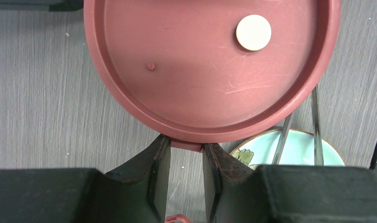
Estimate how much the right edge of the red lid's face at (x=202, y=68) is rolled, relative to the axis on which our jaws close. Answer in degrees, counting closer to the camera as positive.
0
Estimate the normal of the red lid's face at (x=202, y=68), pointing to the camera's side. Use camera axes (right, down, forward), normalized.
[0.00, 0.10, -0.99]
